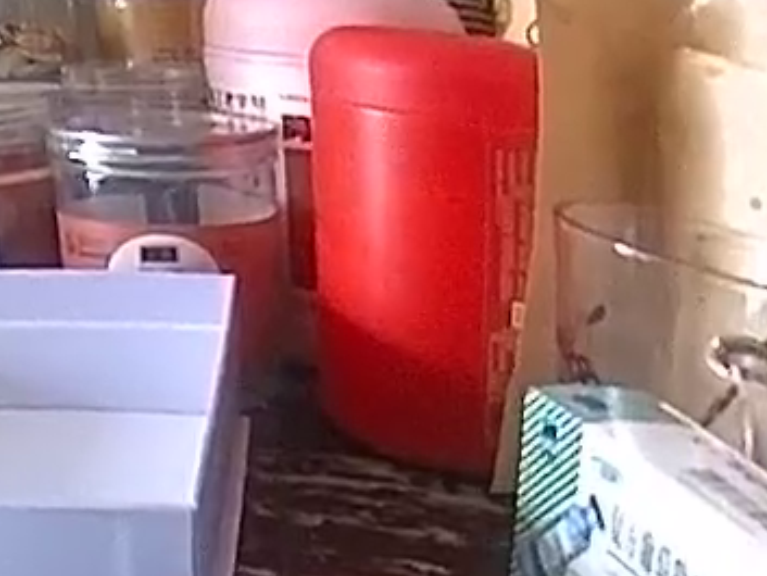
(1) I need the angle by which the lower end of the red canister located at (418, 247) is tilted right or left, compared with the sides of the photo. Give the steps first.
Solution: Ends: lower (403, 470); upper (420, 27)
Result: 2° left.
